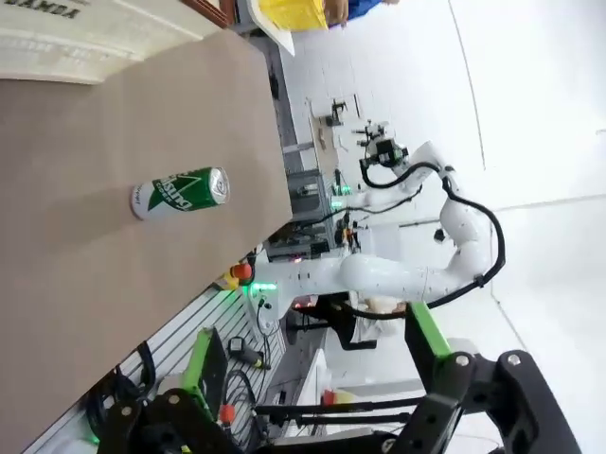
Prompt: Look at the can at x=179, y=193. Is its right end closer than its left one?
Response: Yes

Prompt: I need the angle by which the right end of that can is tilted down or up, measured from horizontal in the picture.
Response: 13 degrees up

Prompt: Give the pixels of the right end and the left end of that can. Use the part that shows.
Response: x=228, y=183 and x=131, y=205

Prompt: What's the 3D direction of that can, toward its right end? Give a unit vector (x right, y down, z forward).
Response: (0.96, -0.13, -0.25)

